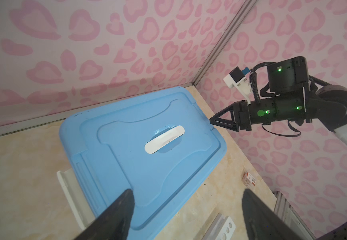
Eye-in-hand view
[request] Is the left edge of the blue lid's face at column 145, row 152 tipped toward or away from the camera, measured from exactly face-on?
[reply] toward
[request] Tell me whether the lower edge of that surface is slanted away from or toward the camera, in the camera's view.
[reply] toward
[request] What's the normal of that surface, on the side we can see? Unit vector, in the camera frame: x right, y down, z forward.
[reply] (0.41, -0.52, -0.75)
